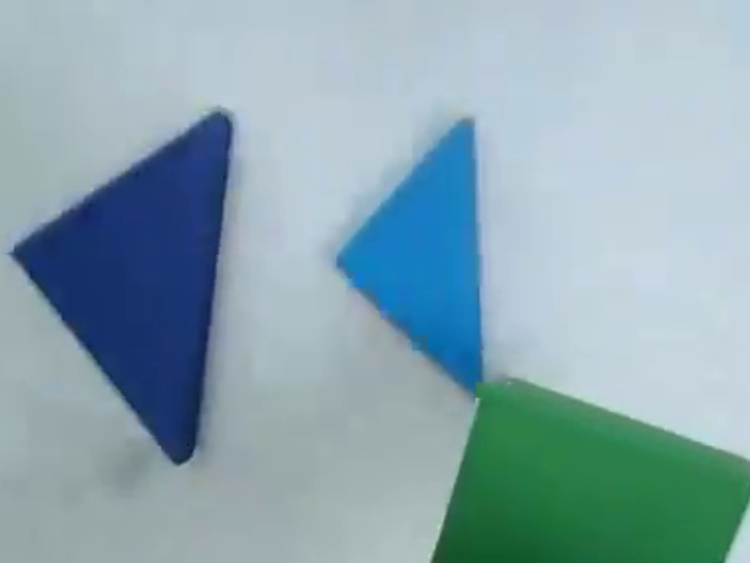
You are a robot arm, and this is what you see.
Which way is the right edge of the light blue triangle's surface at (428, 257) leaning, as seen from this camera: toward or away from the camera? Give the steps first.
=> Normal (right, down, forward): [-0.19, 0.26, -0.95]
Result: toward
